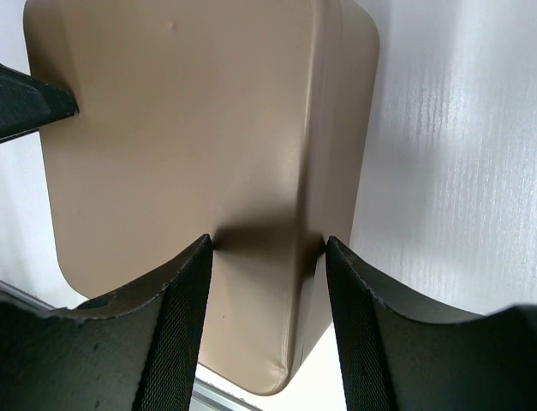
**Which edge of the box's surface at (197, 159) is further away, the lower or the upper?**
the lower edge

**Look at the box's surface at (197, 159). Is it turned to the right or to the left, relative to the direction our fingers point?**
to the left

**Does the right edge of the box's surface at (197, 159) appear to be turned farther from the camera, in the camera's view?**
no

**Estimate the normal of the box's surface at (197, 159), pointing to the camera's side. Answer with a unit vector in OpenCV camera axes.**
(-0.50, 0.23, -0.83)

